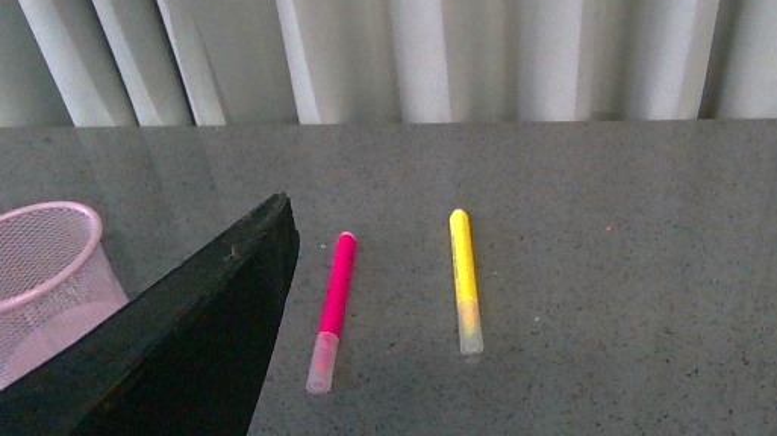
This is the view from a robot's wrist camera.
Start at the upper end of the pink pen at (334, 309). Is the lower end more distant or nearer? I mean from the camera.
nearer
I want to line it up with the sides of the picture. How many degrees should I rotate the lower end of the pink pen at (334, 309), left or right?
turn it right by 11 deg
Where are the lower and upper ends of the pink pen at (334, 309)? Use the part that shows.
(317, 393) and (349, 232)
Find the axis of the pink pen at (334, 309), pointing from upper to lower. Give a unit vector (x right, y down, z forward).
x=-0.08, y=0.69, z=-0.72
